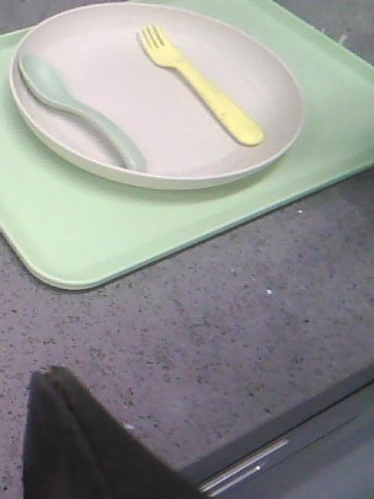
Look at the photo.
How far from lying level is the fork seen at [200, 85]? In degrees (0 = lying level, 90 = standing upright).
2°.
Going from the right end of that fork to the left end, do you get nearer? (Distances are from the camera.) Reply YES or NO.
NO
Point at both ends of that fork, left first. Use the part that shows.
[142, 28] and [259, 143]
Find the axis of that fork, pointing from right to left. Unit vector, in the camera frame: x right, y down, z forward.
[-0.52, -0.71, 0.47]
